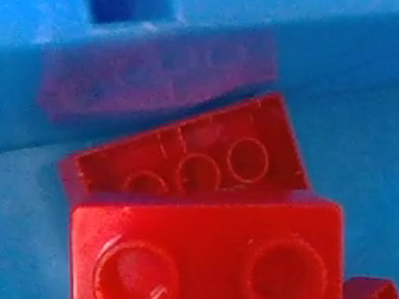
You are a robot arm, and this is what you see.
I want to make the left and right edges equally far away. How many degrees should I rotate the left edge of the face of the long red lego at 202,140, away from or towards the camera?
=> Turn it away from the camera by 20°
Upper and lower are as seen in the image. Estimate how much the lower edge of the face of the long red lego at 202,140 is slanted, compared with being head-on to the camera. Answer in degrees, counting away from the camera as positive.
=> -7
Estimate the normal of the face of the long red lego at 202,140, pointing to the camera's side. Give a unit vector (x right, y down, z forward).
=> x=0.34, y=-0.11, z=-0.93
